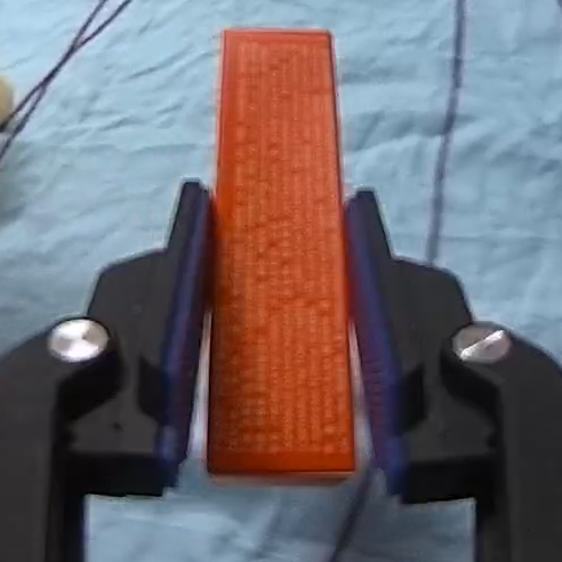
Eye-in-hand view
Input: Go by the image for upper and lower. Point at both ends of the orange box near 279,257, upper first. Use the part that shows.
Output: 272,29 and 286,481
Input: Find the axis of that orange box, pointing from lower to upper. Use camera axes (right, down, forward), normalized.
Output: (-0.03, -0.91, 0.41)
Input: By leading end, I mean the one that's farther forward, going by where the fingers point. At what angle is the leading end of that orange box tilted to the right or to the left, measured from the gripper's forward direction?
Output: to the left by 2 degrees
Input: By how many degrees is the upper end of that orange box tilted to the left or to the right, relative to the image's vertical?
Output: to the left by 2 degrees
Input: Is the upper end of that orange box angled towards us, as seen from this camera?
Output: no
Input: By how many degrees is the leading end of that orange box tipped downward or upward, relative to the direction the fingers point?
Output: upward by 32 degrees
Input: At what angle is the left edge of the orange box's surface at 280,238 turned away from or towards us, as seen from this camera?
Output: towards us by 2 degrees
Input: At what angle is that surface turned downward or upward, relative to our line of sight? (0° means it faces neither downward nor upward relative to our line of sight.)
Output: upward by 27 degrees
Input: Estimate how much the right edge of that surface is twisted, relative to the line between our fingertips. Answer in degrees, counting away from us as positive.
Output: 1
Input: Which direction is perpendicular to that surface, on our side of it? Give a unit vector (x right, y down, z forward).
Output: (0.04, -0.40, -0.91)
